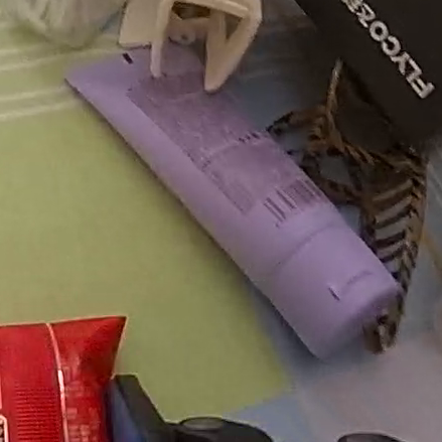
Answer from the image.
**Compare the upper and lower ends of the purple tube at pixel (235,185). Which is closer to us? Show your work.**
Ends: upper (98,42); lower (365,332)
Axis, lower to upper (right, down, forward): (-0.61, -0.69, 0.39)
Result: Lower

